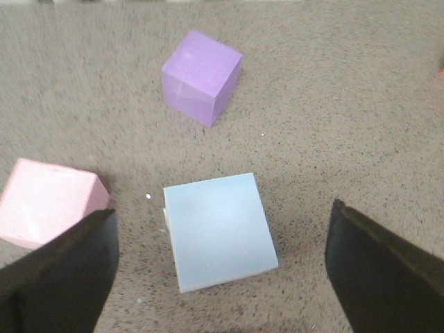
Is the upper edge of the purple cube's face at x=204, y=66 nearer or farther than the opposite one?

farther

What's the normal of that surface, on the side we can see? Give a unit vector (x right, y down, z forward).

(0.11, -0.36, -0.92)

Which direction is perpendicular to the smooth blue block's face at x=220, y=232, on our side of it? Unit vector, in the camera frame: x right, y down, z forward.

(0.11, -0.36, -0.93)

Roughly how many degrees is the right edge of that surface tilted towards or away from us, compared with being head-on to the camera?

6° away from us

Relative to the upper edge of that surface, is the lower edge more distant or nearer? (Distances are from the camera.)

nearer

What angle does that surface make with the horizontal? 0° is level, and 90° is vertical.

1°

